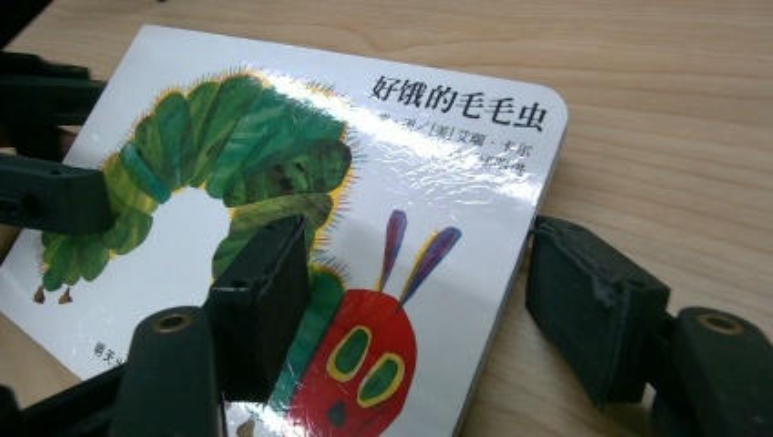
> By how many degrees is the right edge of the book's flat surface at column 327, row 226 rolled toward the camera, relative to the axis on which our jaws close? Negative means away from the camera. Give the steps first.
Normal (right, down, forward): [-0.35, -0.28, -0.90]
Line between the fingertips: [1.00, 0.01, 0.01]
Result: 21
